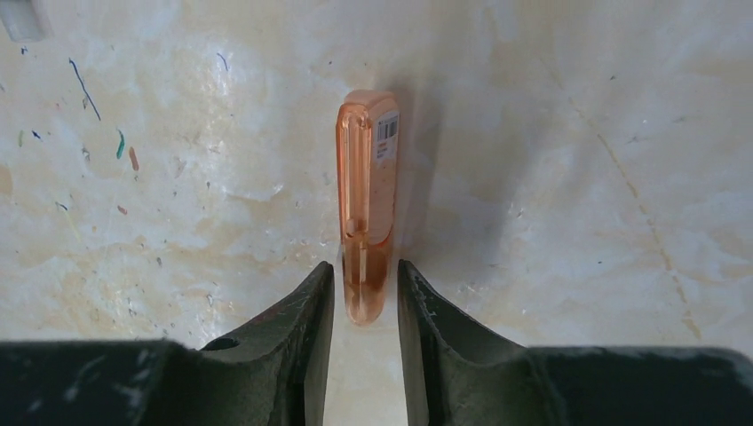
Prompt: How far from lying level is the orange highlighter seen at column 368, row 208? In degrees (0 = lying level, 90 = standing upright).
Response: 8°

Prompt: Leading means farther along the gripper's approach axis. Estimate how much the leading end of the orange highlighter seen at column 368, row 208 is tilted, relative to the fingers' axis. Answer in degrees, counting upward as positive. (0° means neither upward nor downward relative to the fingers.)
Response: 70

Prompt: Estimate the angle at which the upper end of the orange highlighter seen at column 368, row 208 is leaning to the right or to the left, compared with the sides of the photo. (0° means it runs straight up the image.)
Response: 0°

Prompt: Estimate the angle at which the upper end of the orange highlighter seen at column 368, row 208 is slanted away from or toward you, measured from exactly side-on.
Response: 32° toward

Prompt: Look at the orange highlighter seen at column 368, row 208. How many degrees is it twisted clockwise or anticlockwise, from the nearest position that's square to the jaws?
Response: 0°

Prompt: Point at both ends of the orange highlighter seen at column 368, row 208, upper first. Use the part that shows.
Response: column 369, row 90 and column 367, row 325

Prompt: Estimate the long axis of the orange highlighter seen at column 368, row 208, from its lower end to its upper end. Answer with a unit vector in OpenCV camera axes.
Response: [0.02, -0.87, -0.50]

